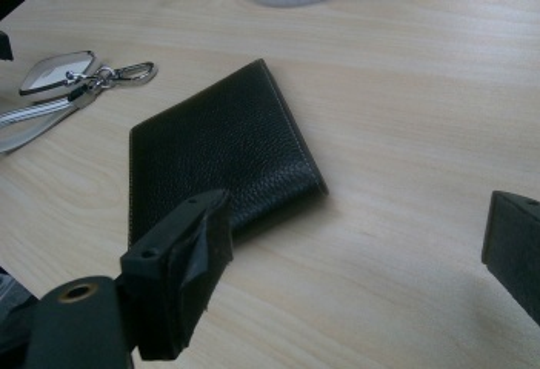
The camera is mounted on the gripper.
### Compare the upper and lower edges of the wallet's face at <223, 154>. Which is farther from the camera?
The upper edge.

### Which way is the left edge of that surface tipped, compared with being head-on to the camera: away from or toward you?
Away from me.

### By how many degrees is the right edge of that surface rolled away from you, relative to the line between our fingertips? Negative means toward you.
-18

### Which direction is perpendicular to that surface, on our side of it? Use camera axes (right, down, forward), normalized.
x=-0.43, y=-0.49, z=-0.76

